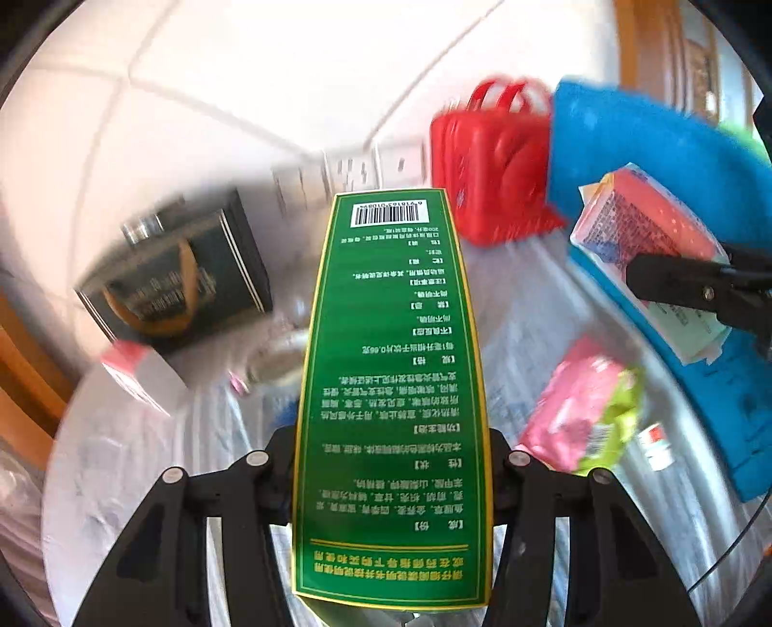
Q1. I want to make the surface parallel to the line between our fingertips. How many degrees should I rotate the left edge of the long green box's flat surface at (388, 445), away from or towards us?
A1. Turn it towards us by 6 deg.

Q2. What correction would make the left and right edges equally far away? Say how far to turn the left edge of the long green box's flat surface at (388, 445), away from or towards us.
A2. Turn it towards us by 5 deg.

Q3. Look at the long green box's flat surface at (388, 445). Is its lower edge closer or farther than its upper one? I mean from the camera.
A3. Closer.

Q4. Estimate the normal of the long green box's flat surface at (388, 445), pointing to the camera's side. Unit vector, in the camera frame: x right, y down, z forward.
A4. [-0.09, -0.56, -0.83]

